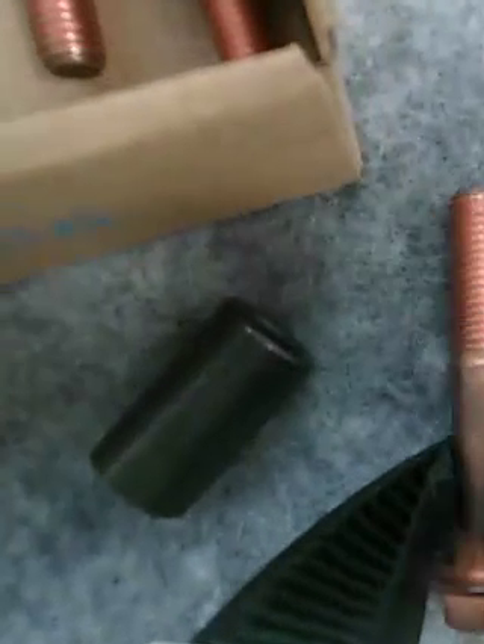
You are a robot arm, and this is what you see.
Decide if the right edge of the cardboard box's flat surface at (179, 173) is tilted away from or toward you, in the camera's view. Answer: away
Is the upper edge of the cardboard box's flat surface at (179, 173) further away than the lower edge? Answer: no
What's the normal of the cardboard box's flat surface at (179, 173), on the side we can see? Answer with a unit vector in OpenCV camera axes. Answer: [0.28, 0.96, -0.07]
